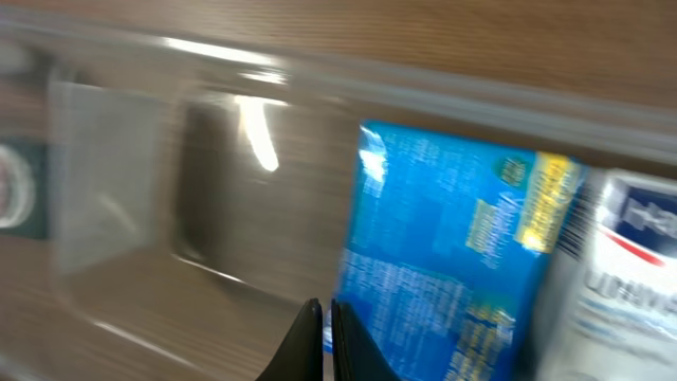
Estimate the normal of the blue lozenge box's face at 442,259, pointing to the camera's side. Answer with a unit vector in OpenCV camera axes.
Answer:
(-0.24, 0.11, -0.96)
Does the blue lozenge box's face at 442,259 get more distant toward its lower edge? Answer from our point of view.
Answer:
yep
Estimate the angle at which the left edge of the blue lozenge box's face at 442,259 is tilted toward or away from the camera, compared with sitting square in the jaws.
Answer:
14 degrees away from the camera
